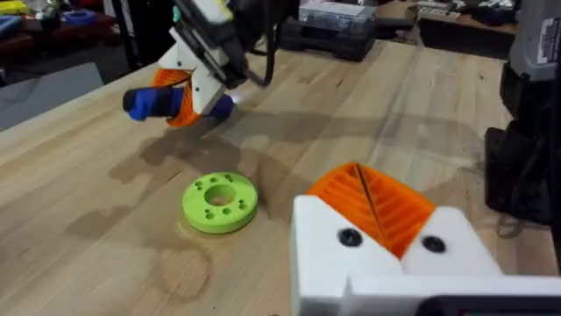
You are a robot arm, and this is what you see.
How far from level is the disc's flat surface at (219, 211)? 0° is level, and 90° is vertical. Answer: 1°
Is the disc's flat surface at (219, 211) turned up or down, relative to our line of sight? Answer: up
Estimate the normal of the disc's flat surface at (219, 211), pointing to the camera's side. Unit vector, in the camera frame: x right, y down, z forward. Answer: (0.04, -0.79, -0.61)
